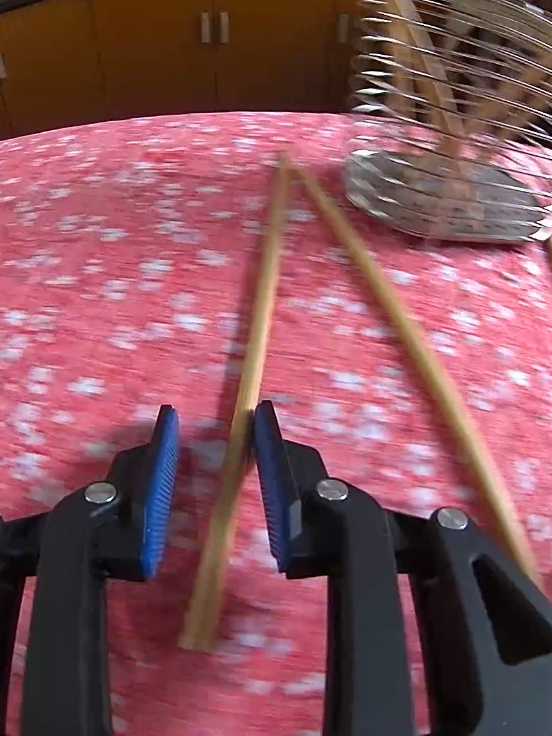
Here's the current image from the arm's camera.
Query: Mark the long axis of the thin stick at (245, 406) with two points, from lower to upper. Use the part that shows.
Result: (193, 650) and (285, 155)
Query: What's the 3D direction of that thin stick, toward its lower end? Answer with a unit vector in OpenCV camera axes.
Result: (-0.11, 0.84, -0.53)
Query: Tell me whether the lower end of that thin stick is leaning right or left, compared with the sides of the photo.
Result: Left.
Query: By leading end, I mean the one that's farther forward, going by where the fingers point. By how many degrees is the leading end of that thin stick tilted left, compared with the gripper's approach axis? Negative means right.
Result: -14
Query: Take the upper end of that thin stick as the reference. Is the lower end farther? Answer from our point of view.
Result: No.
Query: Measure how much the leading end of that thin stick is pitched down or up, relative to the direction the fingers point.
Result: Up by 36°.
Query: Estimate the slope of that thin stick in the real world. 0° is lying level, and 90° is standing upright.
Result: 0°.
